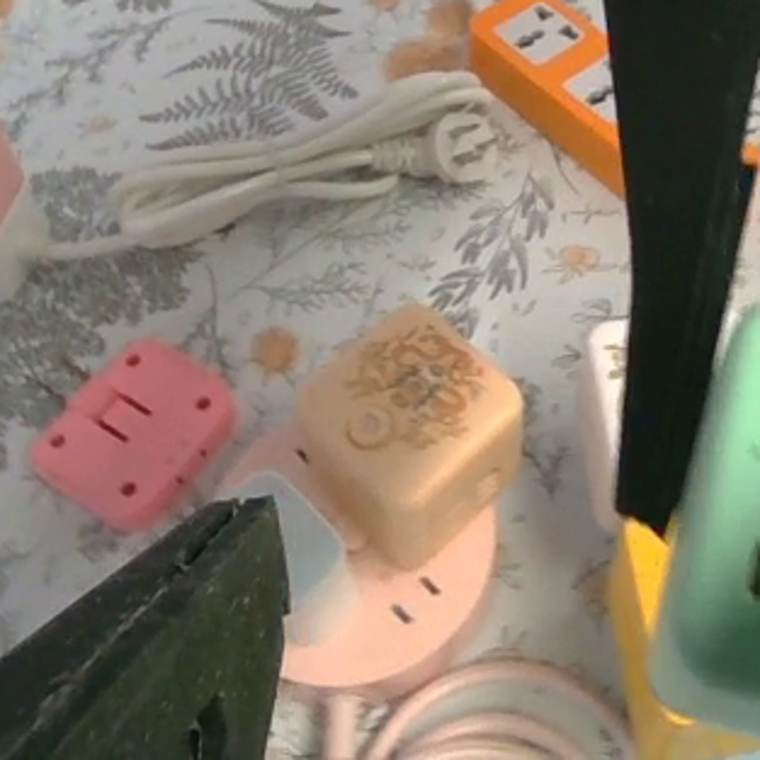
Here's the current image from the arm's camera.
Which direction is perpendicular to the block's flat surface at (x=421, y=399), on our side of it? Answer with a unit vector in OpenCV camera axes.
x=-0.09, y=-0.46, z=-0.89
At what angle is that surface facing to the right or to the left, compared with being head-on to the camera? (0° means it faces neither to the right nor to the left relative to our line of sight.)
4 deg left
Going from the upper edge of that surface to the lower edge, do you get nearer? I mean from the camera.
yes
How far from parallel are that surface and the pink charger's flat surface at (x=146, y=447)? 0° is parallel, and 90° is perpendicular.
0 deg
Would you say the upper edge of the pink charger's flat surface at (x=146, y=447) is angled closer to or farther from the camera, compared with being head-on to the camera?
farther
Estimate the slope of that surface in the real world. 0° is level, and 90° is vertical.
1 deg
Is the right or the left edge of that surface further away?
left
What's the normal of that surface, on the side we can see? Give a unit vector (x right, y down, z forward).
x=-0.09, y=-0.46, z=-0.89
